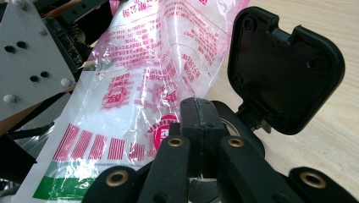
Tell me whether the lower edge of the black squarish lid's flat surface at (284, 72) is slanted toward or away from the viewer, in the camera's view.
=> away
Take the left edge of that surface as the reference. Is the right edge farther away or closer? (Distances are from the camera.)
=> closer
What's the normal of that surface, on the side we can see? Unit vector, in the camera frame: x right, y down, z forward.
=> (-0.88, 0.42, -0.21)
